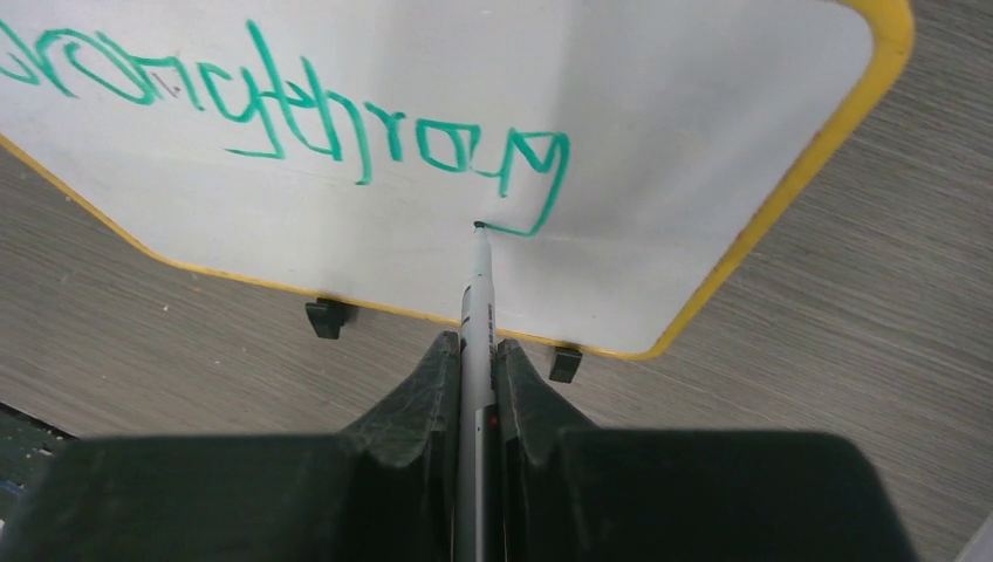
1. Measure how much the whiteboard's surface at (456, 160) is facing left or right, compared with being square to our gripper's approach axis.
left by 13°
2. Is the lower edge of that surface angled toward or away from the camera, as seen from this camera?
away
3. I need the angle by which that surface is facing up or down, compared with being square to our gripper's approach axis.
down by 15°
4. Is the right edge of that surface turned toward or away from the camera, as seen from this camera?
toward
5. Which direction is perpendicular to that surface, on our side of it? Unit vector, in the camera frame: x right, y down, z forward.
(-0.22, 0.88, -0.43)
